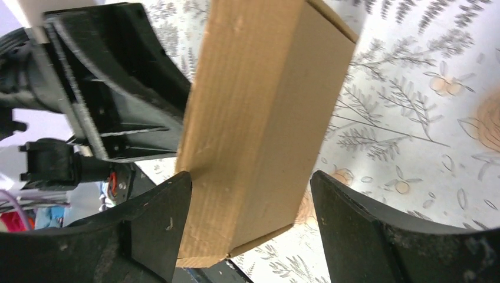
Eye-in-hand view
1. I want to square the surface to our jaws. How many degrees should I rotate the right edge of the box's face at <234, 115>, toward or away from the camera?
Turn it 17° toward the camera.
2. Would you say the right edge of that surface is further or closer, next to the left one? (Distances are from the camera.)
Further.
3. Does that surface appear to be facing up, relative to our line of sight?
No.
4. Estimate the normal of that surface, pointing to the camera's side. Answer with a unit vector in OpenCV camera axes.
x=0.28, y=0.29, z=-0.91
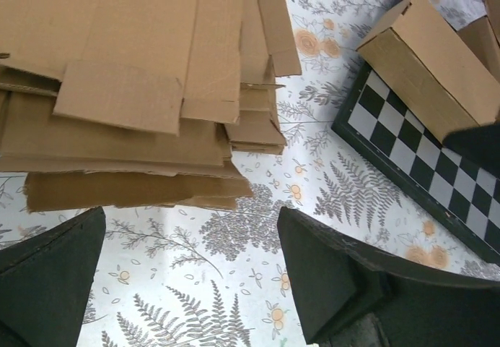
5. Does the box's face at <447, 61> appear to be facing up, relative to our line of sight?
Yes.
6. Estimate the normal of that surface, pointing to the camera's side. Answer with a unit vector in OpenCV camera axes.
x=0.48, y=-0.22, z=-0.85
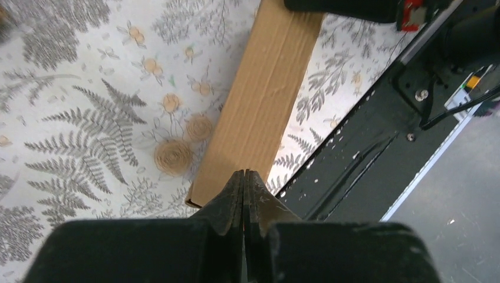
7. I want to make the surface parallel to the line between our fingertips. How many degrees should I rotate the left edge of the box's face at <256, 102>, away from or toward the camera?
Turn it 6° away from the camera.
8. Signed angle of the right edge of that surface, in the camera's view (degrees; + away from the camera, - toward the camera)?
8
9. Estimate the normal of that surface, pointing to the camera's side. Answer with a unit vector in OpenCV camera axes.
x=0.10, y=0.00, z=-0.99
